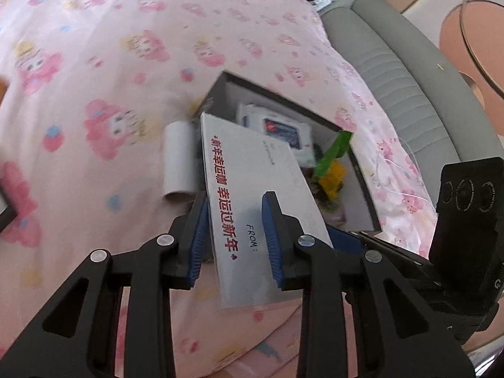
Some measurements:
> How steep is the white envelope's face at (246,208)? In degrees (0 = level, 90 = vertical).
15 degrees
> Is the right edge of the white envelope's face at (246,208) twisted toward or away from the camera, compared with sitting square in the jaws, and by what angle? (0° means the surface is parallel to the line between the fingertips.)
away from the camera by 25 degrees
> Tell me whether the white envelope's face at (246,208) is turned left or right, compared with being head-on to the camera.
right
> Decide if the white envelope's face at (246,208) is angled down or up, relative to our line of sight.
up
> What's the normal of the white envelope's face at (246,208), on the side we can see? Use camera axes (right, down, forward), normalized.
(0.49, -0.55, -0.68)
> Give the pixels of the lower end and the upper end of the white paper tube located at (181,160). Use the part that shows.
(182,201) and (181,119)
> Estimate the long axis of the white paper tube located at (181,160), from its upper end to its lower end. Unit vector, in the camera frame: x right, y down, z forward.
(0.17, 0.93, -0.34)
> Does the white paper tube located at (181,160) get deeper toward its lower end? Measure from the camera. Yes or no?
no
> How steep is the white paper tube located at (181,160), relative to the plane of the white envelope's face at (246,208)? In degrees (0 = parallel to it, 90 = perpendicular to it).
11 degrees
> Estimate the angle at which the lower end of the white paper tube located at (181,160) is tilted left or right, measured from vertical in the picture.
right by 1 degree
